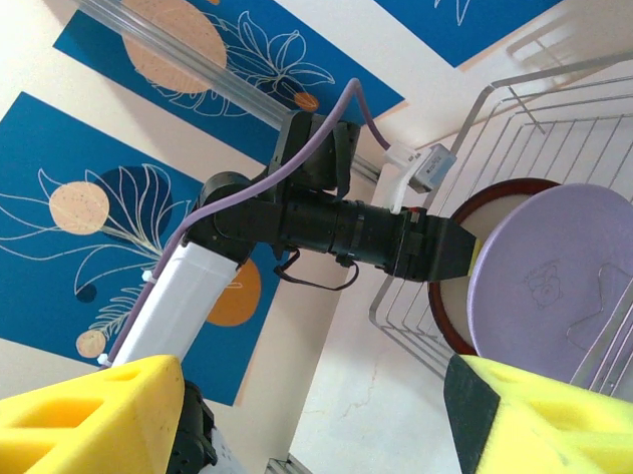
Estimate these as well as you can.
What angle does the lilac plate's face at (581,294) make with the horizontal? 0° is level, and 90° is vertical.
71 degrees.
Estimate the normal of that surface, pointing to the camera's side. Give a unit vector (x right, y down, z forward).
x=0.05, y=0.02, z=-1.00
